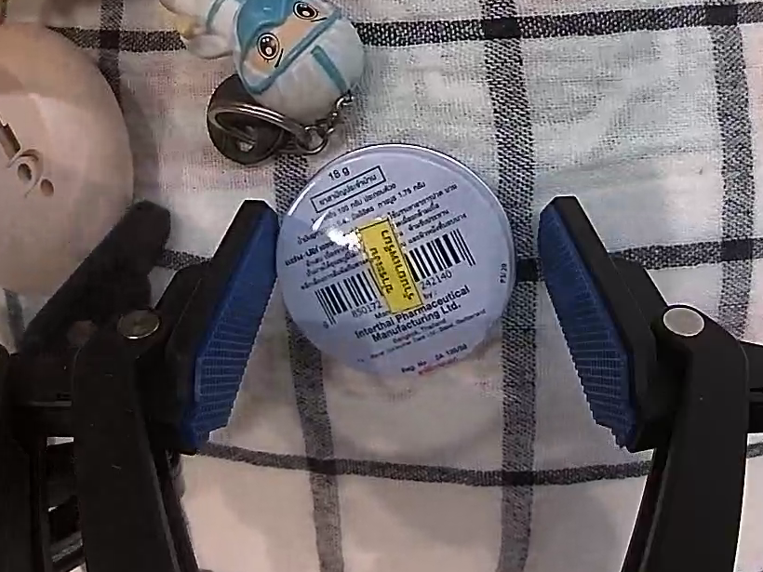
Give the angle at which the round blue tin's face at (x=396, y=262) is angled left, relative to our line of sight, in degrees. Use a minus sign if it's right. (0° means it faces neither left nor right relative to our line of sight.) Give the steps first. Normal (right, down, forward): (-0.20, 0.27, -0.94)
Result: 10
